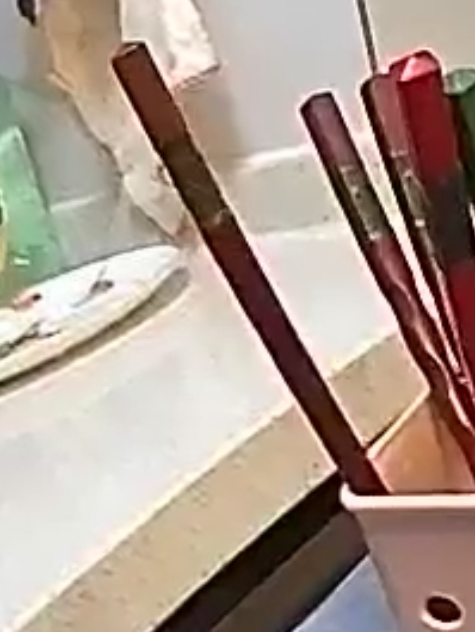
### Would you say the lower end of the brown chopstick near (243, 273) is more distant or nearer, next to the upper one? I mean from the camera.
More distant

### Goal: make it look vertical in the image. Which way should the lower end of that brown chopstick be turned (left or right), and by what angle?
Turn it 29° left

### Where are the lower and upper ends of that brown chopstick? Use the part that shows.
(373, 498) and (124, 45)

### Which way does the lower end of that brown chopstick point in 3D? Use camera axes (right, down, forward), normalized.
[0.52, 0.83, 0.20]

